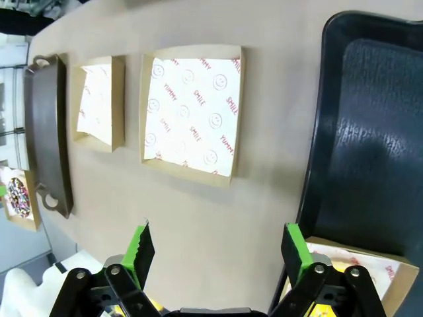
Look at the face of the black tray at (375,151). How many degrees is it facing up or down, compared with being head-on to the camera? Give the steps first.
Normal (right, down, forward): [-0.50, 0.19, -0.85]
Result: Down by 9°.
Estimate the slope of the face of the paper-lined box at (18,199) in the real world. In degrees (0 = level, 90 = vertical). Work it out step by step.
Normal (right, down, forward): [-0.15, 0.11, -0.98]
Up: [-0.52, 0.20, -0.83]
Result: 23°.
